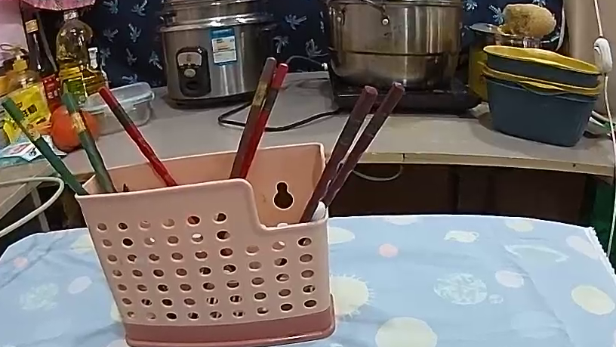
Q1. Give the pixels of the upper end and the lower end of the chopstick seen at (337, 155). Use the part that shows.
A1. (373, 87) and (302, 224)

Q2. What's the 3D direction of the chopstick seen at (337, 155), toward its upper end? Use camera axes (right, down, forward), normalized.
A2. x=0.31, y=-0.68, z=-0.67

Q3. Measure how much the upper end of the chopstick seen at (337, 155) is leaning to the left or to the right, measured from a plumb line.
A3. 24° right

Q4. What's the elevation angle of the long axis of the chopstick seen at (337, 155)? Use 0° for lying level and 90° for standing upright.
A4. 58°

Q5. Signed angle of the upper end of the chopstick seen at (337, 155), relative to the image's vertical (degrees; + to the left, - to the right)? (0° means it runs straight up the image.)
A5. -27

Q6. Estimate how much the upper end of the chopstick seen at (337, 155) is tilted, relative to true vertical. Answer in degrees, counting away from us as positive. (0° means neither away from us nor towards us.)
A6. -23

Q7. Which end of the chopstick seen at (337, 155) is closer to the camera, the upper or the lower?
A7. upper

